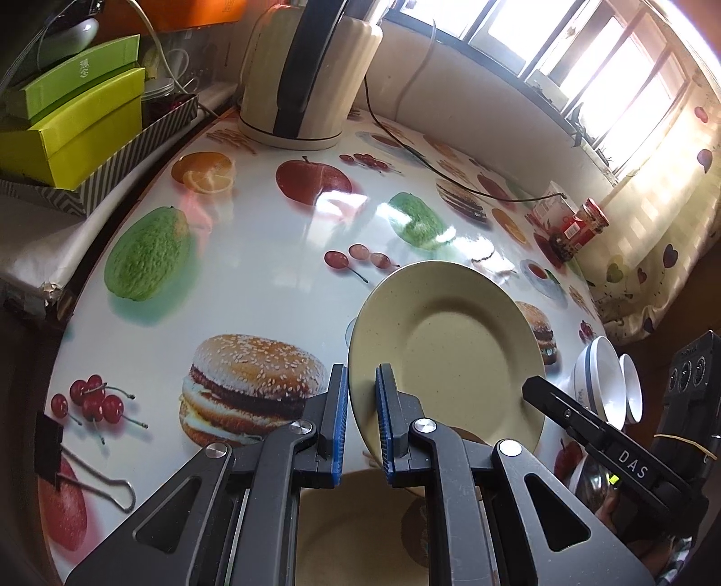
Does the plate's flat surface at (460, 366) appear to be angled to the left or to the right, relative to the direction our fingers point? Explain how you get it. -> Normal (right, down, forward): (0.31, -0.43, -0.85)
Fingers: (-0.02, -0.23, 0.97)
Result: right
